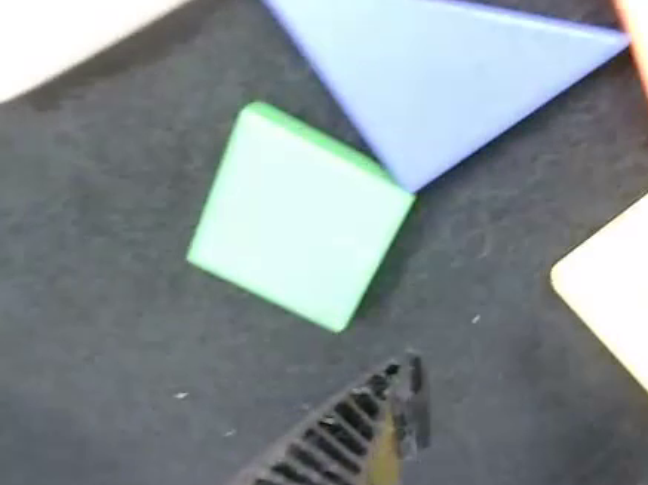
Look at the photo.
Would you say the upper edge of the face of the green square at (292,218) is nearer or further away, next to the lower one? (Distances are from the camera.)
Nearer
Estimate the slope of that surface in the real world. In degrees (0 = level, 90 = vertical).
1°
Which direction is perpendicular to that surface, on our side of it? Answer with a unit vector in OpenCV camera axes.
x=-0.22, y=0.40, z=-0.89
